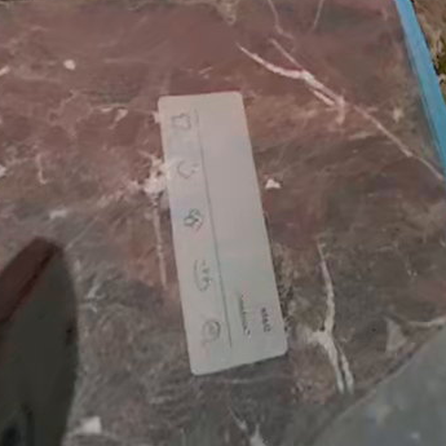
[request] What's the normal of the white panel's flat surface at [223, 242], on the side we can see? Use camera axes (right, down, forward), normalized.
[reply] x=0.25, y=-0.37, z=-0.89
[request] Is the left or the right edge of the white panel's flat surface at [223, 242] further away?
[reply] the right edge
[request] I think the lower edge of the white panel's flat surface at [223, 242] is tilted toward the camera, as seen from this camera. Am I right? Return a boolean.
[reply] true
